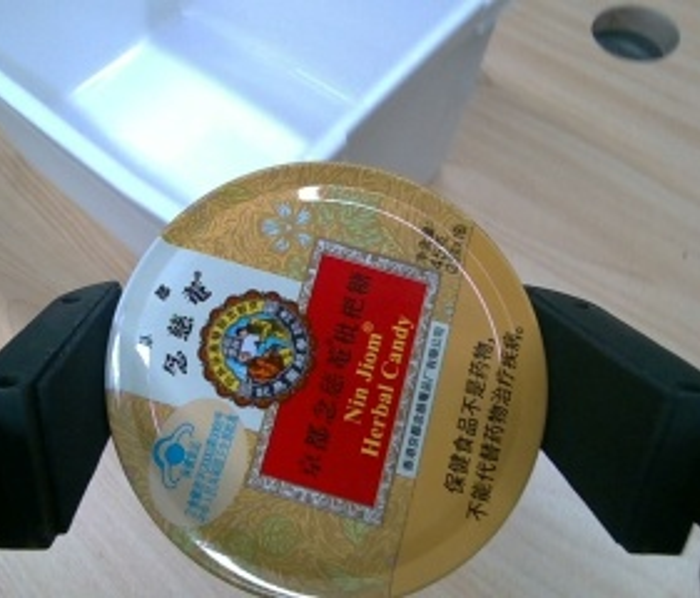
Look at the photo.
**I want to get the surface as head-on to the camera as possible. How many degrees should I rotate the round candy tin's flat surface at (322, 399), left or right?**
Turn it left by 5°.

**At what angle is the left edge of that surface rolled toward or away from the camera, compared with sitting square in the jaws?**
0°.

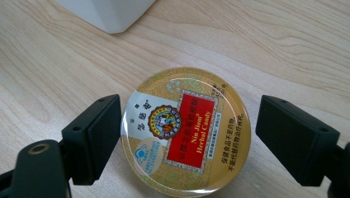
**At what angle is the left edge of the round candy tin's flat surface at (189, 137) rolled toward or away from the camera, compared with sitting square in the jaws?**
Toward the camera by 1°.

